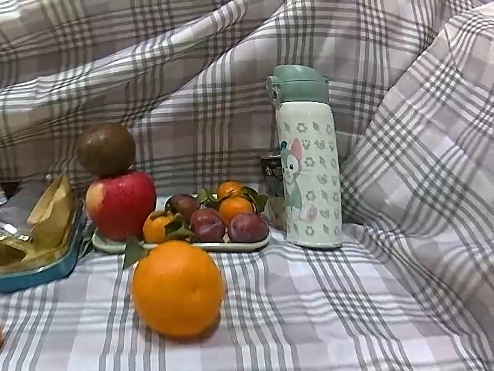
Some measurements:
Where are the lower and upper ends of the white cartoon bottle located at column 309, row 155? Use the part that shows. column 319, row 248 and column 289, row 64
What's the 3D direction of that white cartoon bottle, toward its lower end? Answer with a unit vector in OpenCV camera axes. x=0.11, y=0.99, z=0.01
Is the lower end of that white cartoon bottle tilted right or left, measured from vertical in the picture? right
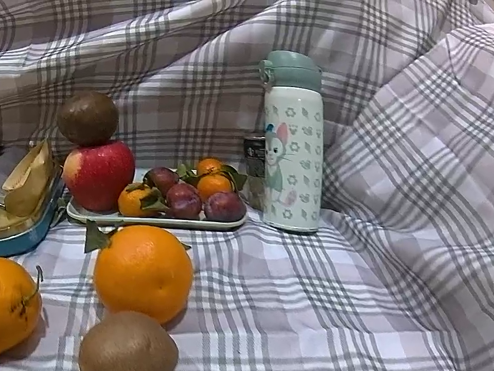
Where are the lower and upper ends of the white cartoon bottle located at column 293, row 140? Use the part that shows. column 290, row 232 and column 287, row 50
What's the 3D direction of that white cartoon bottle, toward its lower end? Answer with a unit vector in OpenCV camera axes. x=-0.05, y=1.00, z=0.07
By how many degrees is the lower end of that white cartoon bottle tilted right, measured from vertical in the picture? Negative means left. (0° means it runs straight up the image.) 1
